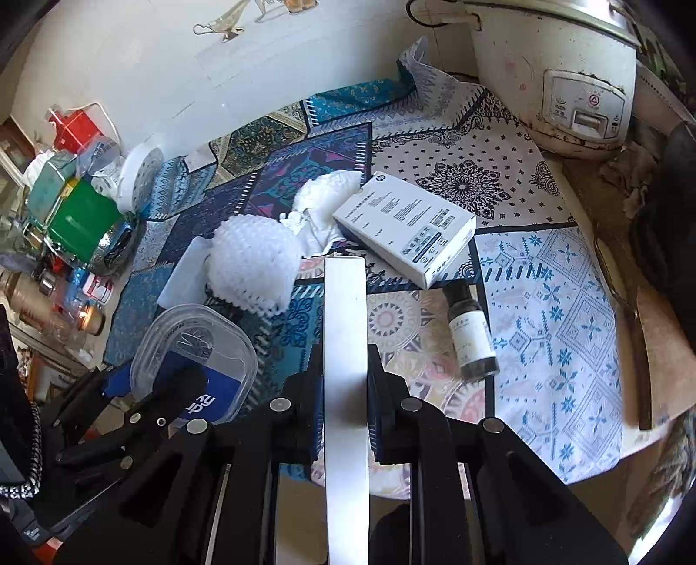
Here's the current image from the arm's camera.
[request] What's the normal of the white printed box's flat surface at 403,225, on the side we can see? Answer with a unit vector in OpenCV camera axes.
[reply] x=-0.33, y=-0.47, z=-0.82
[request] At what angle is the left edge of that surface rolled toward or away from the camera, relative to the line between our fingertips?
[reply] 21 degrees away
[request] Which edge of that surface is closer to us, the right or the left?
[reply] right
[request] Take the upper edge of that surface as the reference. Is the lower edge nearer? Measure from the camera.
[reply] yes
